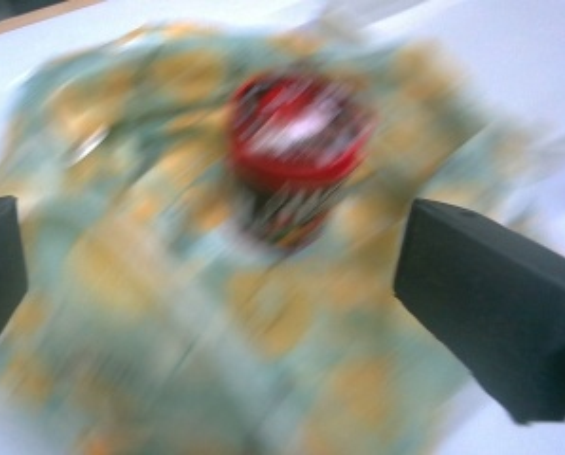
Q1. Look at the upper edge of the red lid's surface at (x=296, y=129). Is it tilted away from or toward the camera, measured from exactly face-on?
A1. away

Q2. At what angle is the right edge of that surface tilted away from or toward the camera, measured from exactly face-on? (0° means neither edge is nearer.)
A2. away by 4 degrees

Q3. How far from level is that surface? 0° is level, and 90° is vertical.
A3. 17 degrees

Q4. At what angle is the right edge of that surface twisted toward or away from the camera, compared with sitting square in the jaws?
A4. toward by 11 degrees

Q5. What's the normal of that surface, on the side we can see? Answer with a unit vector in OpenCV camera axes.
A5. x=0.04, y=-0.34, z=-0.94

